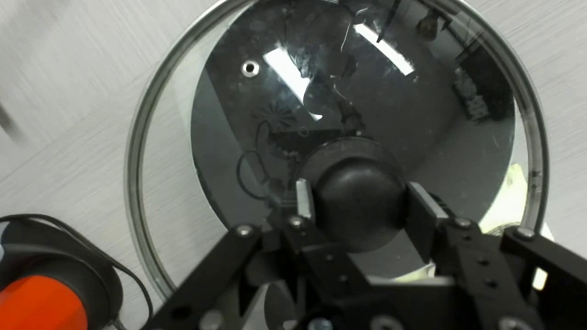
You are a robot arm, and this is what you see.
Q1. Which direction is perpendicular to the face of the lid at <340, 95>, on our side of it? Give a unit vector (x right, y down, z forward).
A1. x=0.02, y=0.11, z=-0.99

